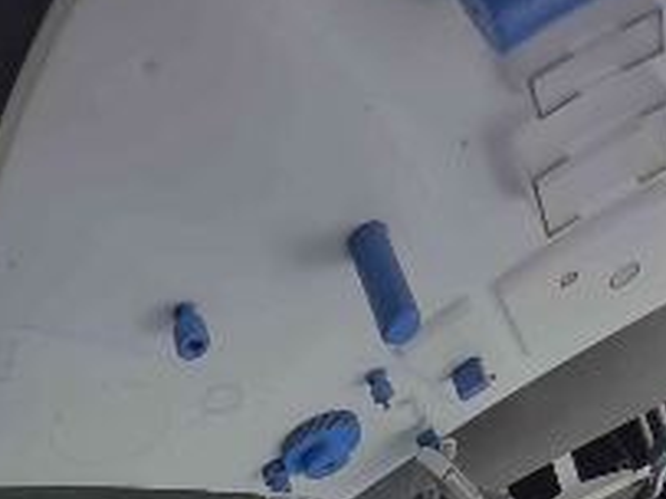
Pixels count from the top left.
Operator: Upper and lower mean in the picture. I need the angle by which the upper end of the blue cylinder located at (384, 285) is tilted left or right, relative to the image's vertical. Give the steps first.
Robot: Ends: upper (361, 227); lower (405, 342)
Result: 21° left
